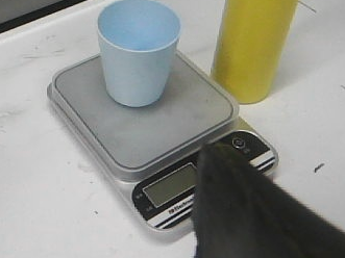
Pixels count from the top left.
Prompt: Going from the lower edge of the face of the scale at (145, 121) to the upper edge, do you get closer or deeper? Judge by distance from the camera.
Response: Deeper.

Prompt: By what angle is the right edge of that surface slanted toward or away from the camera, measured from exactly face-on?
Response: 5 degrees away.

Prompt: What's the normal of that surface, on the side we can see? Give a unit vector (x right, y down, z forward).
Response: [0.11, -0.63, -0.77]

